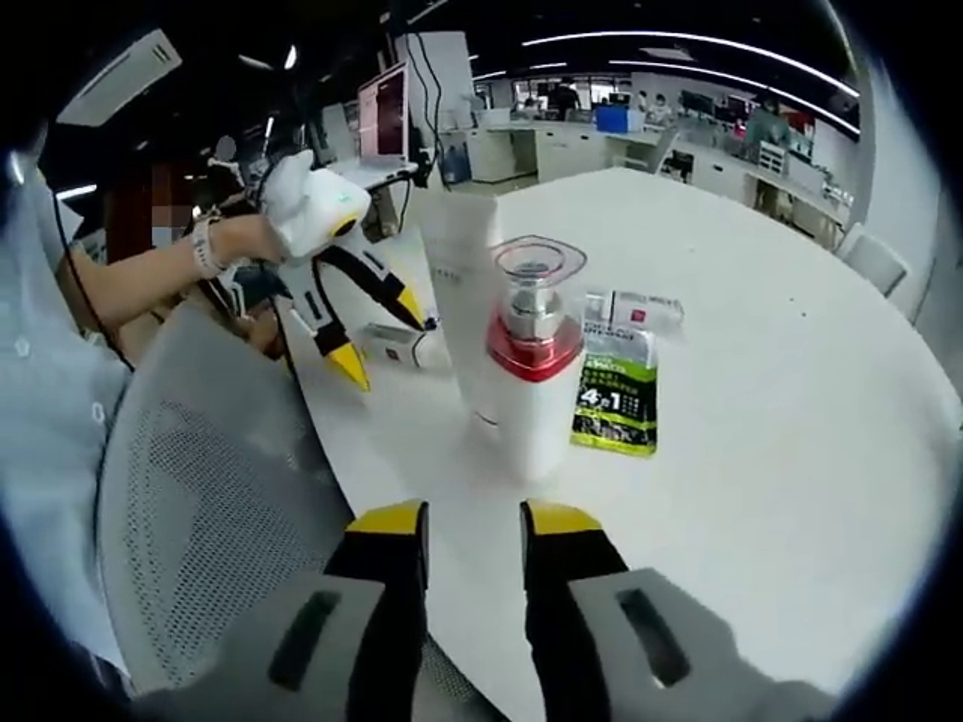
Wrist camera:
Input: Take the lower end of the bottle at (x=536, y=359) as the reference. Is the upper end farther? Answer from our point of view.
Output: No.
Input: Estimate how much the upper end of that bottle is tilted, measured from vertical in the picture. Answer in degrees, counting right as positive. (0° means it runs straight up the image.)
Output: 0
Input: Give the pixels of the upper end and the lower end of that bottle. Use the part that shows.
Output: (x=534, y=236) and (x=532, y=482)
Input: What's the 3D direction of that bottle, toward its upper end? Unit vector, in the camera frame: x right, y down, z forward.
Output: [-0.10, -0.78, -0.62]
